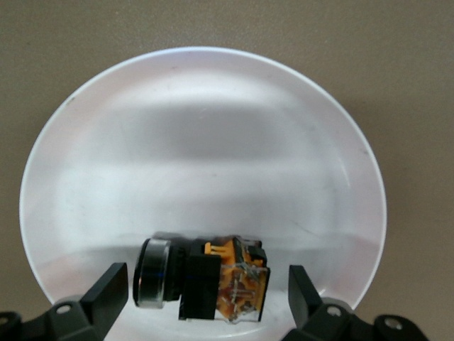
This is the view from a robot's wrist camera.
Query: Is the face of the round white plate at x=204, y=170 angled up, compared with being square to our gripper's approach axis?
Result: no
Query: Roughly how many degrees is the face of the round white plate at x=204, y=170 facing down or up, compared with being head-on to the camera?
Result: 17 degrees down
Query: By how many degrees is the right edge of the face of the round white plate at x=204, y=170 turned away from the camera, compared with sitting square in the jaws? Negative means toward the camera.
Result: 0
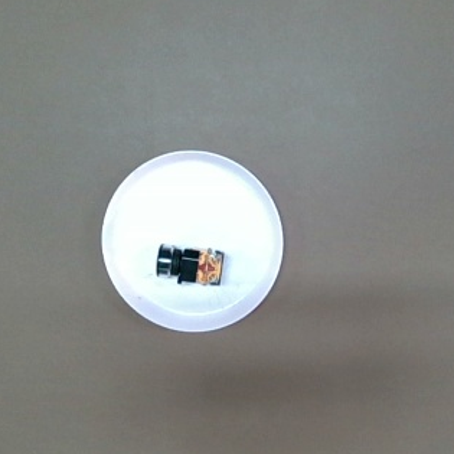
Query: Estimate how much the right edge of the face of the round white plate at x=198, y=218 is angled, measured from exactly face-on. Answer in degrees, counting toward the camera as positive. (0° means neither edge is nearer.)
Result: 6
